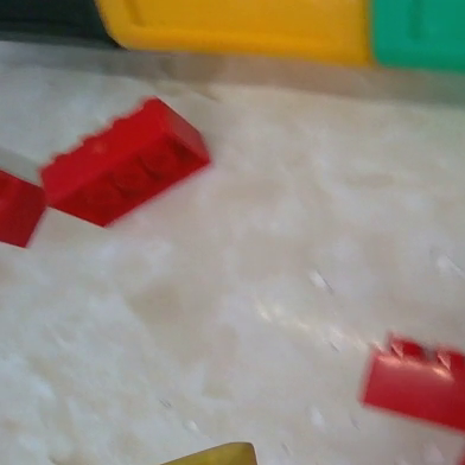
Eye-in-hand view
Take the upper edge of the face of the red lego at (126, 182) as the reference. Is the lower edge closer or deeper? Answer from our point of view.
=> Deeper.
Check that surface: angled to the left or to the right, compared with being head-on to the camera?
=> Right.
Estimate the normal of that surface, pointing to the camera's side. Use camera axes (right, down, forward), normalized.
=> x=0.29, y=0.83, z=-0.47
